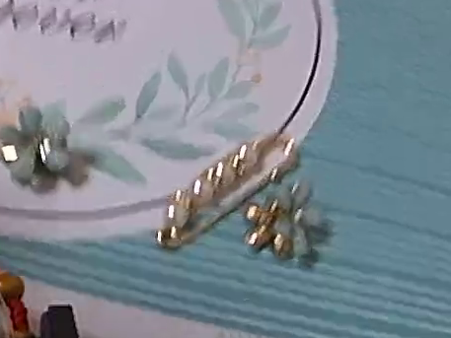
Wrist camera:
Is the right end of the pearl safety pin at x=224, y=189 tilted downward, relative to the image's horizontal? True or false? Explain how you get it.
Ends: right x=290, y=136; left x=155, y=239
Result: False
